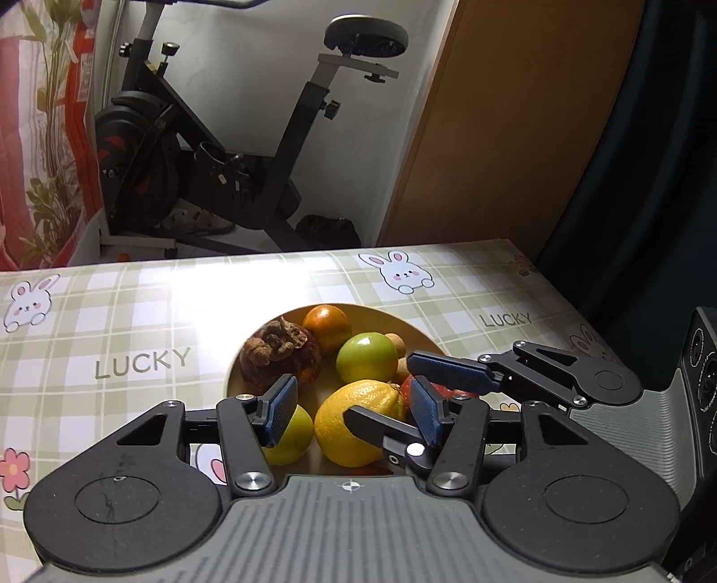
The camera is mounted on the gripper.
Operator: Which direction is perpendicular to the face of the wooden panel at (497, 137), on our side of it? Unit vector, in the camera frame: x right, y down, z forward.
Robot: [-0.09, 0.64, -0.77]
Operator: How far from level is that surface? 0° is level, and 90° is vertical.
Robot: 89 degrees.
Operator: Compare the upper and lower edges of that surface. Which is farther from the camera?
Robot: Lower.
